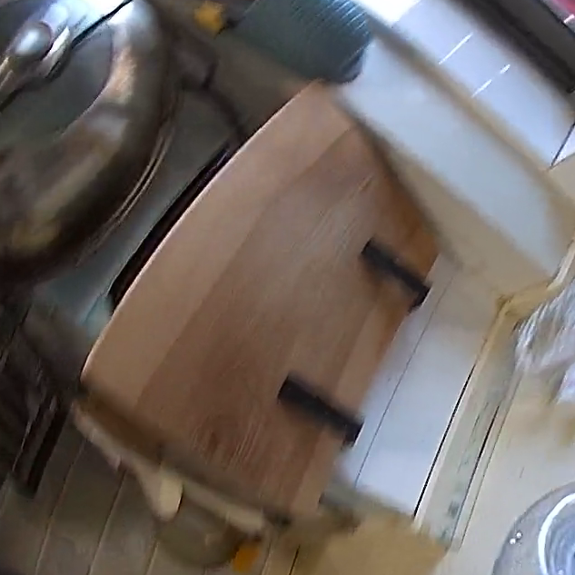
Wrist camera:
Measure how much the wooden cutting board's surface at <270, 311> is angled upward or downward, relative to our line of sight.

Up by 7 degrees.

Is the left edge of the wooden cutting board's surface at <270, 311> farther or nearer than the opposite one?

Nearer.

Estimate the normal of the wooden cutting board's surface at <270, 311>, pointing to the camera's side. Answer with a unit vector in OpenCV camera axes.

[0.54, -0.13, -0.83]

